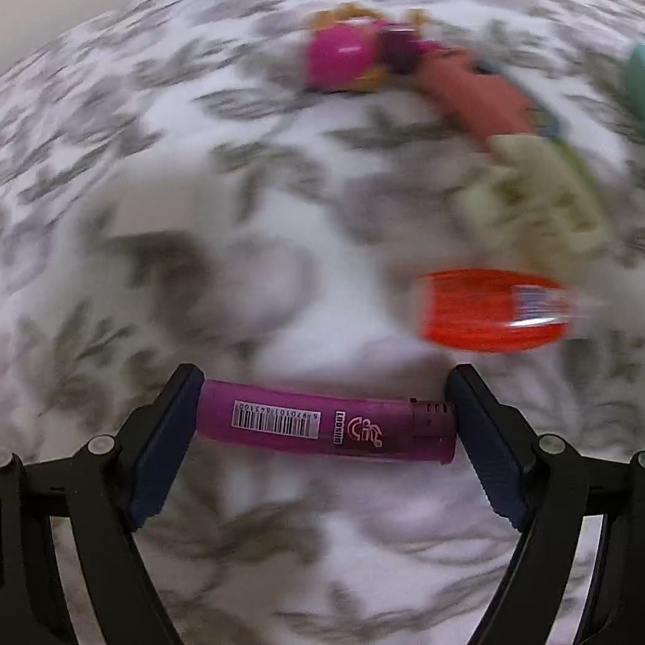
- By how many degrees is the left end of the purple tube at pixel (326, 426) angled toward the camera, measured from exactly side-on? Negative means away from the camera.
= -3
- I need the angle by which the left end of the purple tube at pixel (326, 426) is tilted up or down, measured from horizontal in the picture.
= 6° up
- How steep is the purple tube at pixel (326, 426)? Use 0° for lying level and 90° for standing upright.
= 4°
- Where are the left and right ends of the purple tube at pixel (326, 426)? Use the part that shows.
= (198, 407) and (456, 433)
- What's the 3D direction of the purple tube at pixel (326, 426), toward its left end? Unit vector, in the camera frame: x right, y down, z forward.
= x=-0.99, y=-0.09, z=0.08
